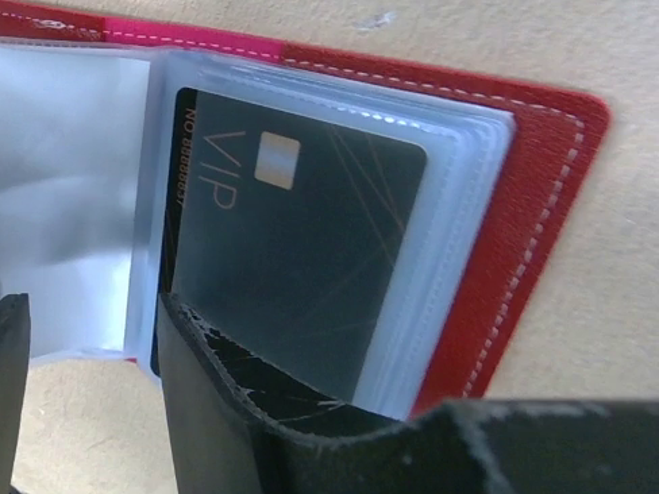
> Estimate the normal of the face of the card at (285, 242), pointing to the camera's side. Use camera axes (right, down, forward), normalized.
[-0.33, 0.39, -0.86]
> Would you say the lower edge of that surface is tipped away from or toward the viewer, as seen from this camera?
away
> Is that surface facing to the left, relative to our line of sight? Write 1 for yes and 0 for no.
1
